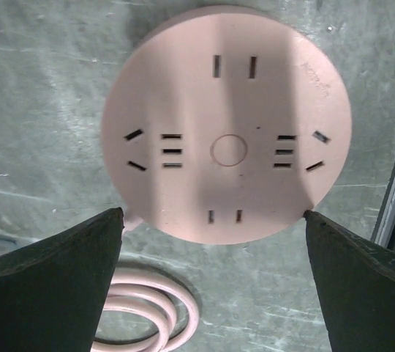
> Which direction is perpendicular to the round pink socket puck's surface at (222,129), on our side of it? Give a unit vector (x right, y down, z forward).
x=0.01, y=0.52, z=-0.85
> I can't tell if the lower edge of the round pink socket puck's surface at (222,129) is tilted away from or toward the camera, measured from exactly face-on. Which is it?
away from the camera
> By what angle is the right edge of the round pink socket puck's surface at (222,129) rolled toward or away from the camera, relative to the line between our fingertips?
away from the camera by 6 degrees
